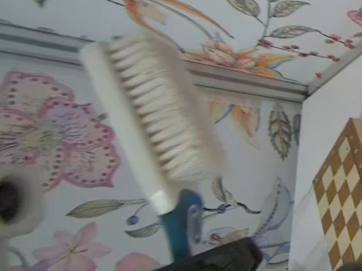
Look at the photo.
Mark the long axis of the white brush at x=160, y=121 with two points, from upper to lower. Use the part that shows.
x=125, y=36 and x=192, y=202

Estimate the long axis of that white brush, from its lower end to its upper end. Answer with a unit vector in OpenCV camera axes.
[-0.32, -0.89, 0.33]

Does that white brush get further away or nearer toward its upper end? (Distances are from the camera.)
Further away

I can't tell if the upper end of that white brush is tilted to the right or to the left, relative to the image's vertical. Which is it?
To the left

